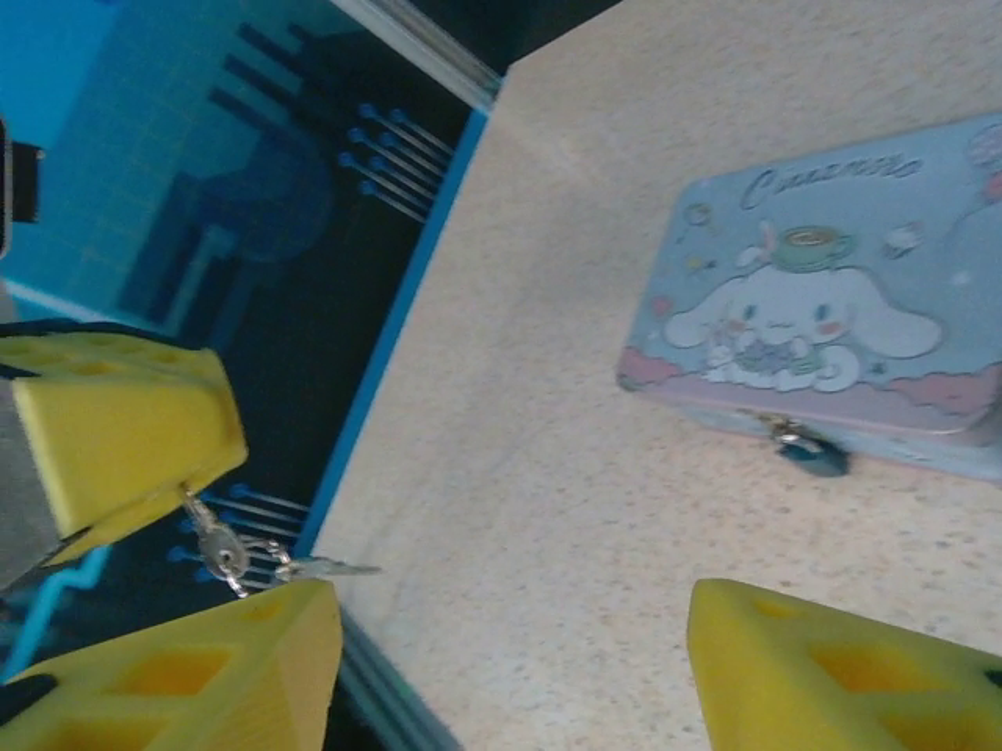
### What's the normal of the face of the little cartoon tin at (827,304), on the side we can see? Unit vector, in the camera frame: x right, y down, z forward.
[-0.76, -0.35, -0.54]

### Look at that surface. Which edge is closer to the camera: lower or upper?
lower

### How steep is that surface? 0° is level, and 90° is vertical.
1 degree

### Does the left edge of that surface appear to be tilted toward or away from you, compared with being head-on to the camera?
away

